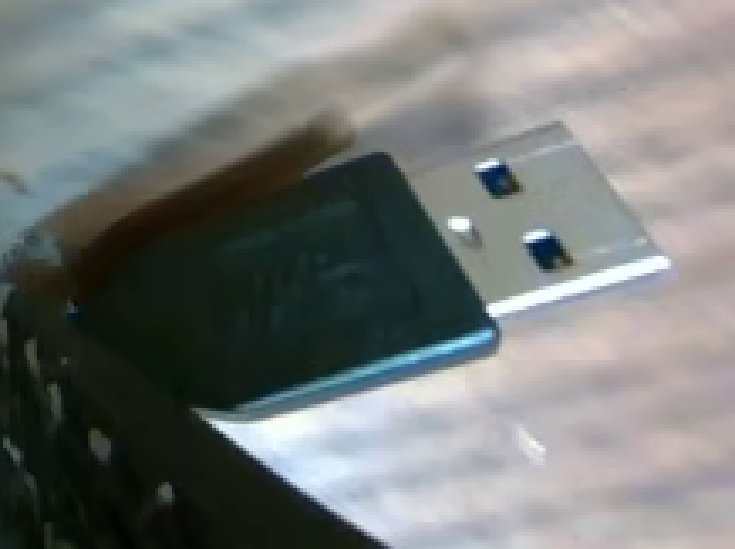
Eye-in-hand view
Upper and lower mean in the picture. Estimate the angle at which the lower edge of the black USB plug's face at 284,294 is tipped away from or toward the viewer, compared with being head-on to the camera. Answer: toward by 3 degrees
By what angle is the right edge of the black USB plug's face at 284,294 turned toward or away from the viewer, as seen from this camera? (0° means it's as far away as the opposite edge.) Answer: away by 10 degrees
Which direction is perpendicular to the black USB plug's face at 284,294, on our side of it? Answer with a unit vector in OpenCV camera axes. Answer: x=0.23, y=-0.07, z=-0.97
